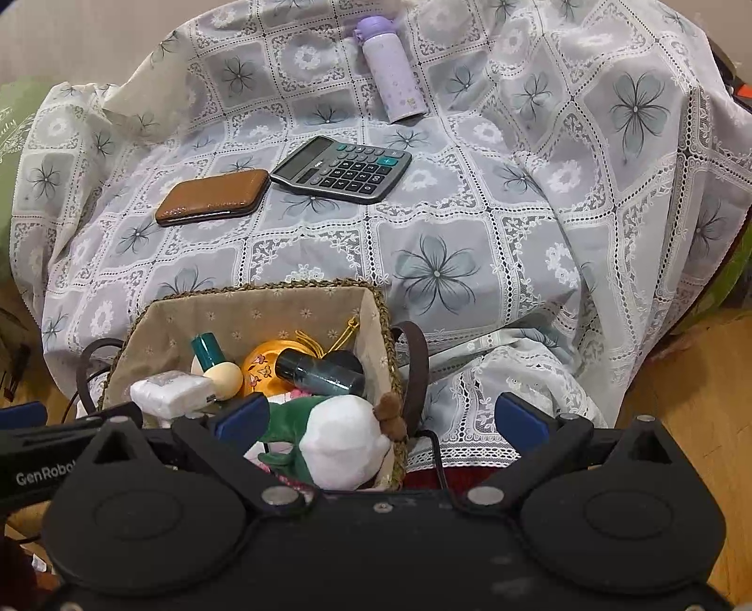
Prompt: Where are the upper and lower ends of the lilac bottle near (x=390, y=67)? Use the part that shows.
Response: (x=371, y=16) and (x=408, y=119)

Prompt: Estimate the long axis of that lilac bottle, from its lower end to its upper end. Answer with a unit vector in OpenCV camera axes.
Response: (-0.30, -0.89, -0.34)

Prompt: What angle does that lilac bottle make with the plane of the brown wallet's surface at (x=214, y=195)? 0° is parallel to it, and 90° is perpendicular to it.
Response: 54°.

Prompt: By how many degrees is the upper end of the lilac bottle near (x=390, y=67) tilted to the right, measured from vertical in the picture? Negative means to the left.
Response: -20

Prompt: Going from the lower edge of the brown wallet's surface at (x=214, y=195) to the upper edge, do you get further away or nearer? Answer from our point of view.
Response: Further away.

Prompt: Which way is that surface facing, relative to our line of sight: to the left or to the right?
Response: To the left.

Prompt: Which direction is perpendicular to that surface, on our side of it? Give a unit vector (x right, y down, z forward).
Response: (-0.07, -0.57, -0.82)

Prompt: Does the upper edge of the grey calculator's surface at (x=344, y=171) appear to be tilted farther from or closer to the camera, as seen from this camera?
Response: Farther from the camera.

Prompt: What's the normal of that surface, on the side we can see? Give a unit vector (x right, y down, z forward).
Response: (-0.05, -0.61, -0.79)

